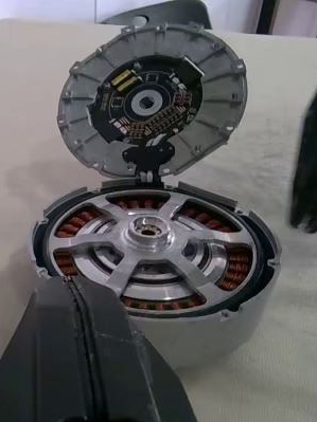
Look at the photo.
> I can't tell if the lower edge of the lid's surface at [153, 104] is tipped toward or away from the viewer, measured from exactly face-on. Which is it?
away
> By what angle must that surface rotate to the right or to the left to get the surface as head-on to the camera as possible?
turn it right by 2 degrees
